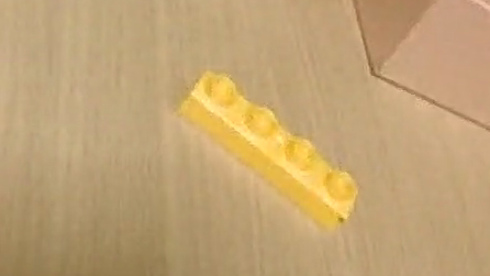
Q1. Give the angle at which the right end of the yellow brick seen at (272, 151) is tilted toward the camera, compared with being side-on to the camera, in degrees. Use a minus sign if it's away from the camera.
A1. -6

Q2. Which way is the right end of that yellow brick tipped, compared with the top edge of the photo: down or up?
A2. Down.

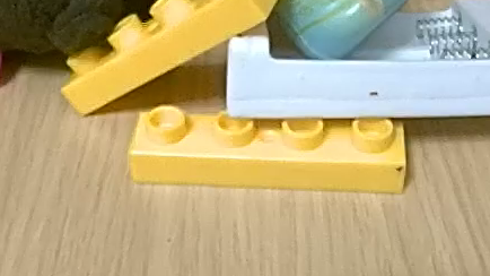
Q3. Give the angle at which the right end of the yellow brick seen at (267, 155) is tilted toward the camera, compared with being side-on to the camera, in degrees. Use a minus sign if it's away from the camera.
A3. 5

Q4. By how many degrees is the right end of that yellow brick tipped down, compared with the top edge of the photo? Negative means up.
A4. 3

